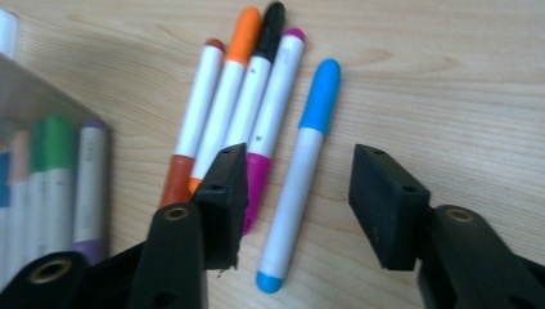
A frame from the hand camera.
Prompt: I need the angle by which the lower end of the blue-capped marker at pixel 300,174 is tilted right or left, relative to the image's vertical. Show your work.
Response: Ends: lower 267,292; upper 332,59
Result: 16 degrees left

